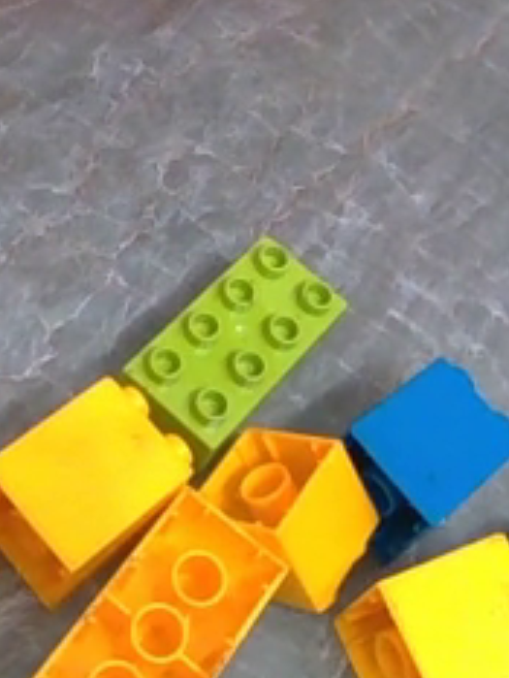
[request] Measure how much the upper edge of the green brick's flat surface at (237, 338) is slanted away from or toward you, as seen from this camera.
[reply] 29 degrees away
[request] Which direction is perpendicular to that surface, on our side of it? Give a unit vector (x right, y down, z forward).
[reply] (0.28, -0.47, -0.84)
